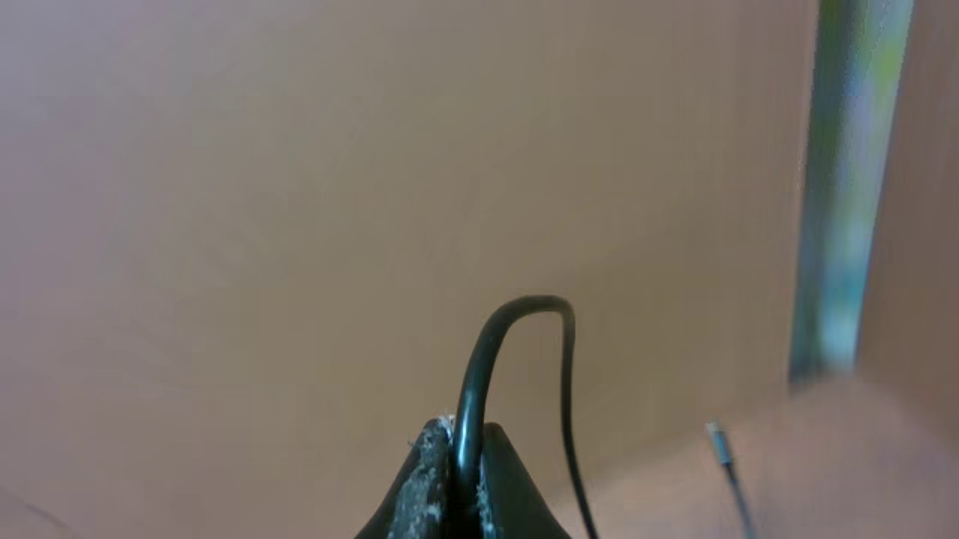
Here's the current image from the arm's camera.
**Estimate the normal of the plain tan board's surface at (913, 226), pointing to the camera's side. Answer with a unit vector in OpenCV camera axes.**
x=-0.91, y=0.42, z=0.01

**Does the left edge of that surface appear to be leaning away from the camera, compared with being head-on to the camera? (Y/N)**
Y

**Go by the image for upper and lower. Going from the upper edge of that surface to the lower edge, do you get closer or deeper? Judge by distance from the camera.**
Deeper

